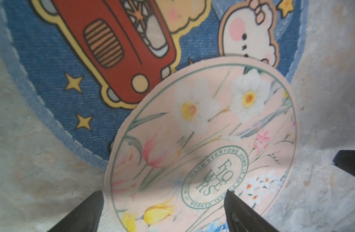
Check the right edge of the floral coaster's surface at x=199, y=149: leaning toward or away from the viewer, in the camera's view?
Away.

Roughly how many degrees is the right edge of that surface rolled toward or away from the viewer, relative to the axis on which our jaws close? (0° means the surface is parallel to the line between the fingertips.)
Away by 13°.

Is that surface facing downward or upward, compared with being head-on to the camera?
Down.

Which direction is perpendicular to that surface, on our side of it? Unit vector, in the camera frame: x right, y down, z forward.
[0.30, 0.29, -0.91]

